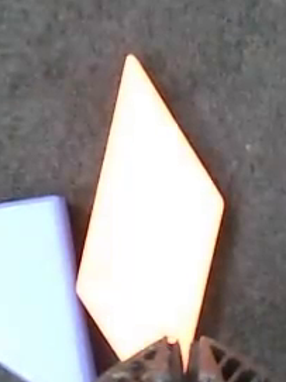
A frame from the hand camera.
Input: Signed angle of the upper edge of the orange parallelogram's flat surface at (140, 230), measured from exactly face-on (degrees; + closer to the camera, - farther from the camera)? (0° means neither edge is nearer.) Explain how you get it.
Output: Normal (right, down, forward): (-0.29, -0.13, -0.95)
Result: -4
